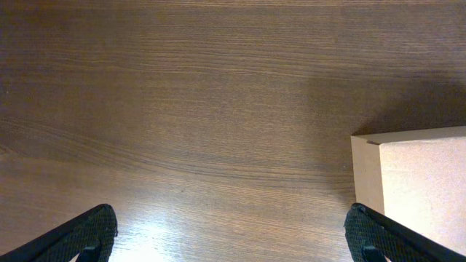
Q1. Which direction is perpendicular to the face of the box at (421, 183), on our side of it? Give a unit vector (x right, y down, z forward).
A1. x=-0.17, y=0.02, z=-0.99

